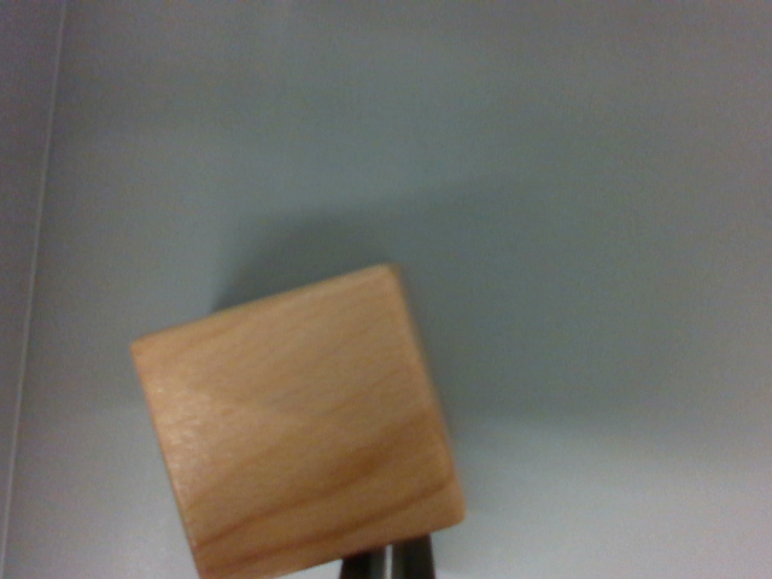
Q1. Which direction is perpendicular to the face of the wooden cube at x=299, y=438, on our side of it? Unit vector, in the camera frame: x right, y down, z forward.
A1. [-0.03, 0.06, -1.00]

